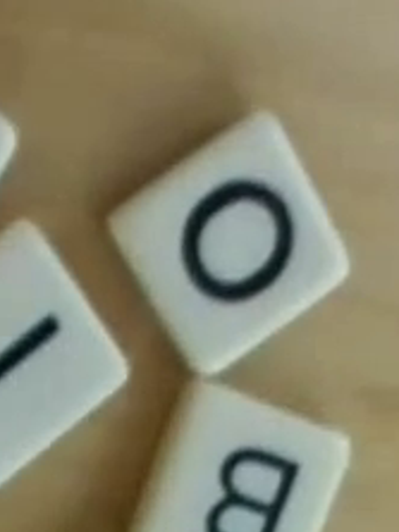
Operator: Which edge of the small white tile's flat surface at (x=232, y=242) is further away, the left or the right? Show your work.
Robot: Normal (right, down, forward): x=0.38, y=-0.01, z=-0.92
Result: the right edge
